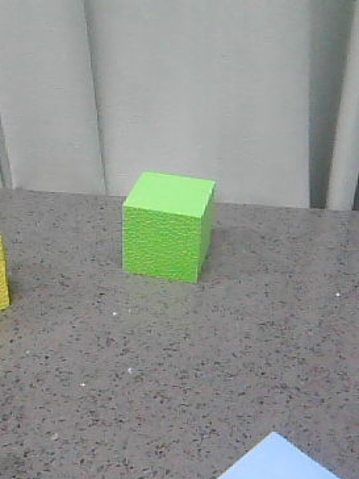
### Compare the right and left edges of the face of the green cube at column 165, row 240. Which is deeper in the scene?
Left

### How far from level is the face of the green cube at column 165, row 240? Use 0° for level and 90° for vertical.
89°

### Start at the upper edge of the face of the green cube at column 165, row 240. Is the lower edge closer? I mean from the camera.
No

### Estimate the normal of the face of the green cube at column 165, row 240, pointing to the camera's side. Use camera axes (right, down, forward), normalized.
x=-0.21, y=0.52, z=-0.83

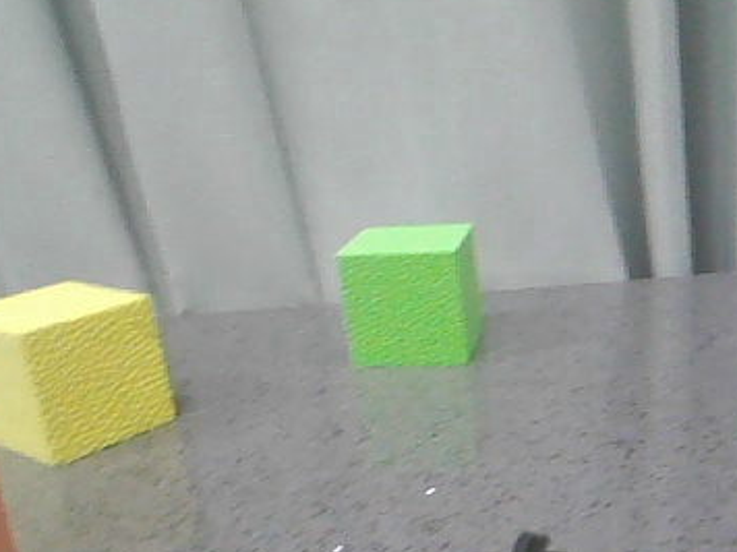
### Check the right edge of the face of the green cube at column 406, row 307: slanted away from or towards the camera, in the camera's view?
Towards

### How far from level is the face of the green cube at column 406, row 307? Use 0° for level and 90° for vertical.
88°

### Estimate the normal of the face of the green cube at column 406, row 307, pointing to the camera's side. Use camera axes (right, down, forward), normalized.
x=-0.23, y=0.30, z=-0.93

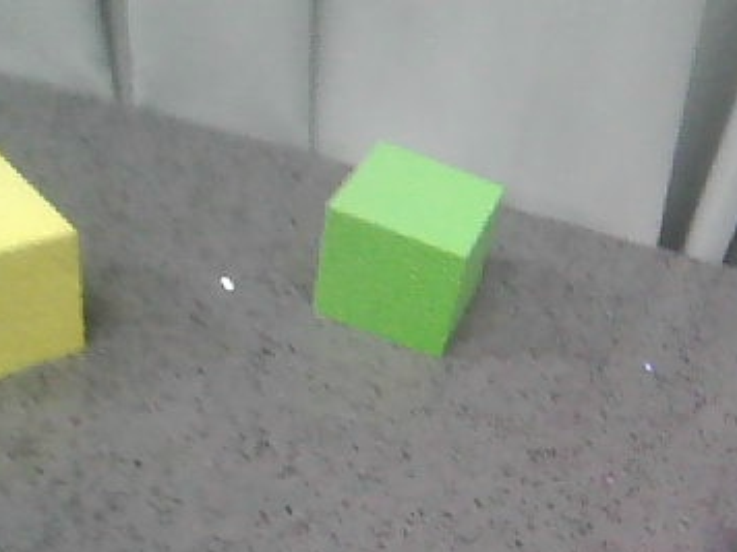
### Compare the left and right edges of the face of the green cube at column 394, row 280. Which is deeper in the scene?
Left

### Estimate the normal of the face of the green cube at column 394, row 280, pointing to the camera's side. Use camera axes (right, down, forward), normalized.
x=-0.35, y=0.56, z=-0.75

